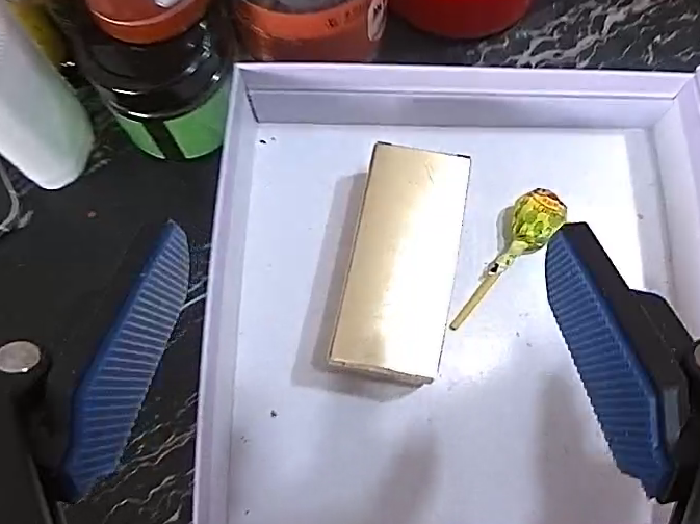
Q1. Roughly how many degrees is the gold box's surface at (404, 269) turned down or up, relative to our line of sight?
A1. 12° up.

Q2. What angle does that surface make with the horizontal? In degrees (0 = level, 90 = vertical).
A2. 0°.

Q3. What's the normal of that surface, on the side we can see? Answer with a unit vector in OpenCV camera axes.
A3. x=-0.01, y=-0.22, z=-0.97

